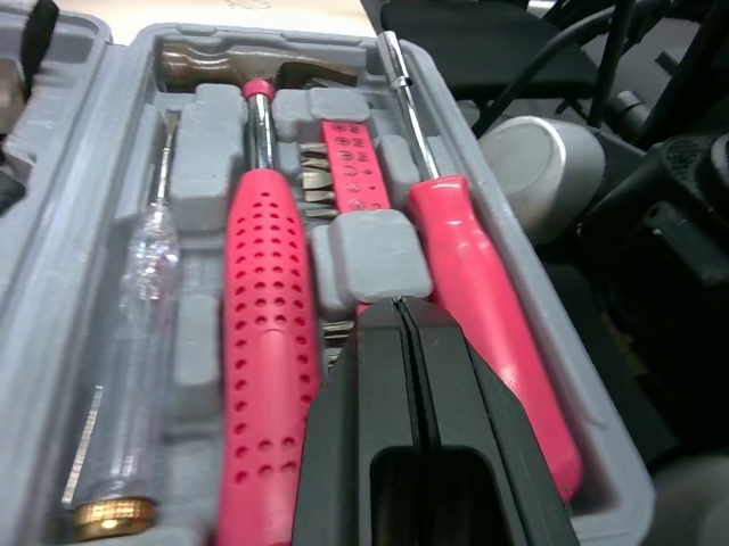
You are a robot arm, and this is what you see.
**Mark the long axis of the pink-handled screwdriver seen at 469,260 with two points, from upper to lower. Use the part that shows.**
374,37 and 569,498

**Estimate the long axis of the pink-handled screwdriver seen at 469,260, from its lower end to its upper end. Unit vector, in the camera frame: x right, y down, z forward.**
x=-0.18, y=-0.77, z=0.61

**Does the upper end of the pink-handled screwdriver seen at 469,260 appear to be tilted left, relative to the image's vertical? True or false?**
True.

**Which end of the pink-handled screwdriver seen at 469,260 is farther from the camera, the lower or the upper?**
The upper end.

